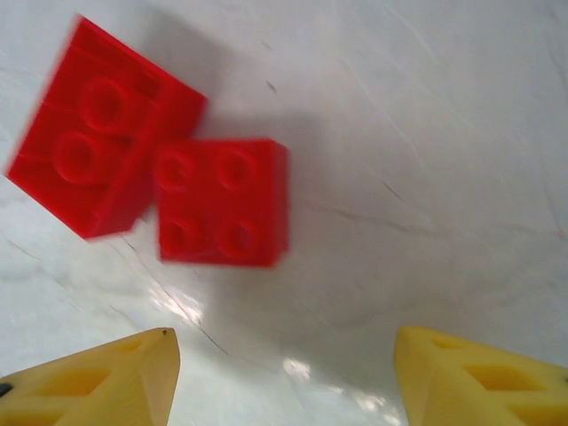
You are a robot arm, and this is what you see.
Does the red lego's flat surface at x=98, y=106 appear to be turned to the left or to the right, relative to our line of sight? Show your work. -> Normal (right, down, forward): (-0.16, 0.14, -0.98)
Result: left
